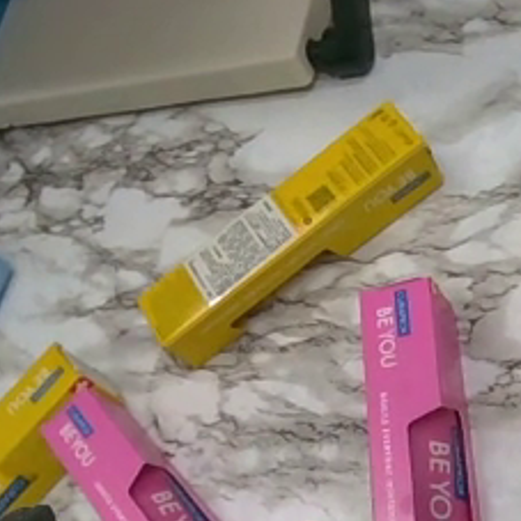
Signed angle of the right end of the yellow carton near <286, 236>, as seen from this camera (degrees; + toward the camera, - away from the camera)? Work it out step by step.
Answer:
Ends: right <418, 134>; left <157, 336>
Axis, left to right (right, down, forward): [0.79, -0.61, -0.08]
Result: 2
